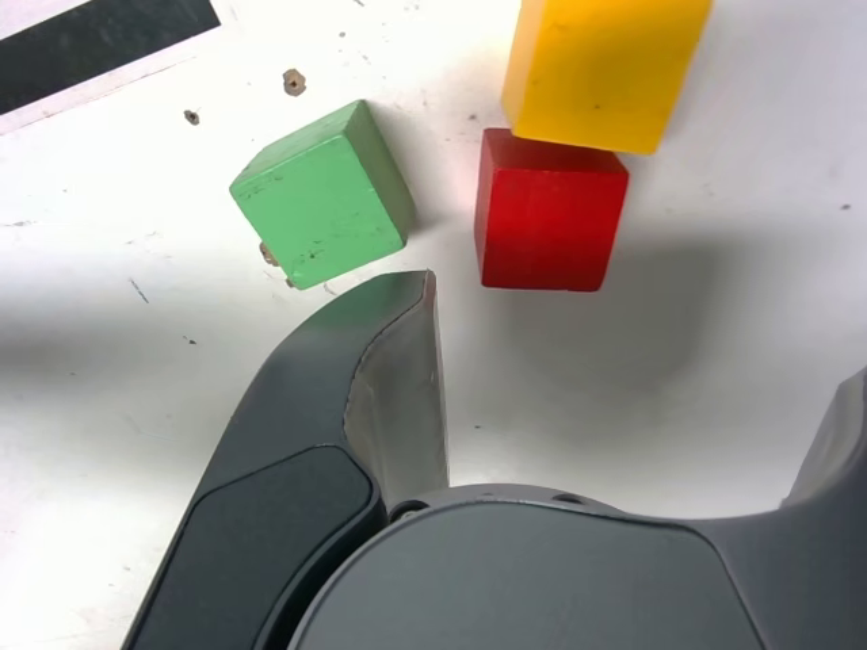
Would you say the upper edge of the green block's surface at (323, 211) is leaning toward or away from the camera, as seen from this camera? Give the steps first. Normal (right, down, forward): [0.00, 0.59, -0.81]
Result: Toward the camera.
